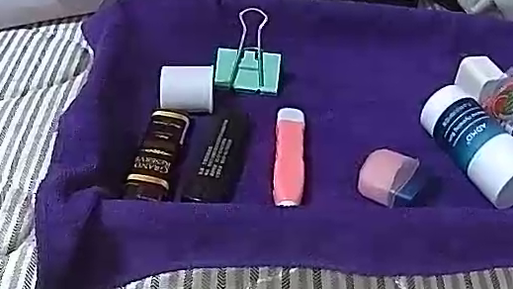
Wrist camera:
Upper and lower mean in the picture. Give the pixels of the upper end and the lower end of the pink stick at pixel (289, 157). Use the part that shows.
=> (290, 108) and (288, 206)
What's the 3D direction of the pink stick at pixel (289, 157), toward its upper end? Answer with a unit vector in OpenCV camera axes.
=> (0.05, -0.68, 0.74)
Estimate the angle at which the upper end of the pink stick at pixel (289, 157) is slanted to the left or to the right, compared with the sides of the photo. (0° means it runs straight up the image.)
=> To the right by 1°
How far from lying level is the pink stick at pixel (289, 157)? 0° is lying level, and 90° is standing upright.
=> 2°
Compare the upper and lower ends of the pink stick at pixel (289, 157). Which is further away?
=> The upper end
